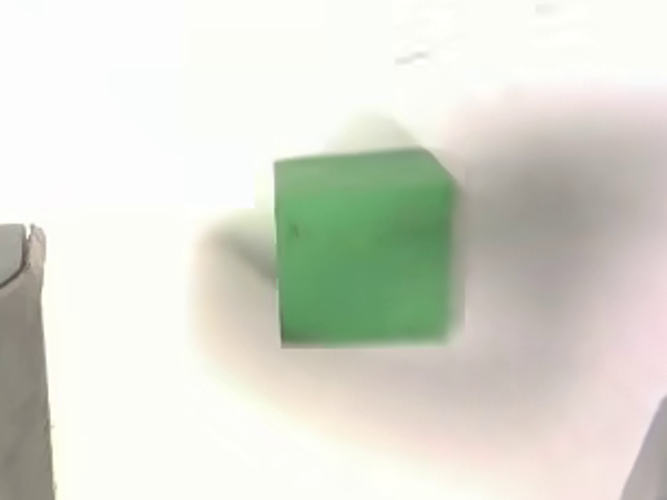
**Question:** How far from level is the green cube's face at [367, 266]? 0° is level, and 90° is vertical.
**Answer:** 5°.

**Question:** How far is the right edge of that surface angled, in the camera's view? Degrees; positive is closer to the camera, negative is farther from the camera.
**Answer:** -11

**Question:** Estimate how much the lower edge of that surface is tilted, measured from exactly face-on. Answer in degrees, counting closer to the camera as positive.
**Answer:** -19

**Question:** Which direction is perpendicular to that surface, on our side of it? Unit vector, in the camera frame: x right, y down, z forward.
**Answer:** (0.15, 0.30, -0.94)

